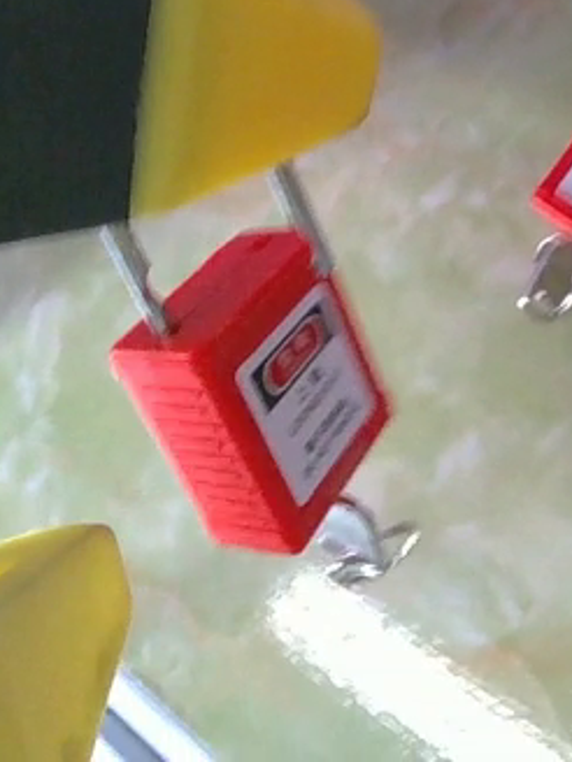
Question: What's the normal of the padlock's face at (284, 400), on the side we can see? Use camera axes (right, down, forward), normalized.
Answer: x=0.62, y=0.21, z=-0.76

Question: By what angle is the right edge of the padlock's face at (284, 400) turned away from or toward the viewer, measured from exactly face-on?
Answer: 39° away

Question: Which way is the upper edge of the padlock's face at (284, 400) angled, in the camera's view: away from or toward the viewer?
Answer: Toward

